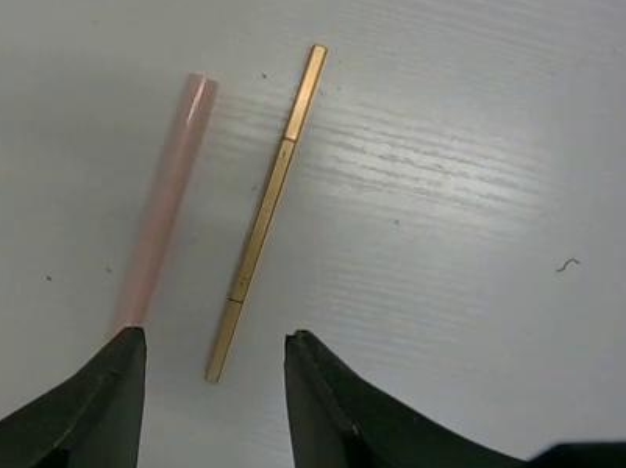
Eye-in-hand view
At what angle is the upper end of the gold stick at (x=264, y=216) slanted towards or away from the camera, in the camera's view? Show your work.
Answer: Ends: upper (x=321, y=45); lower (x=209, y=381)
Axis, lower to upper (right, down, forward): (0.33, -0.94, -0.13)
Result: 8 degrees towards the camera.
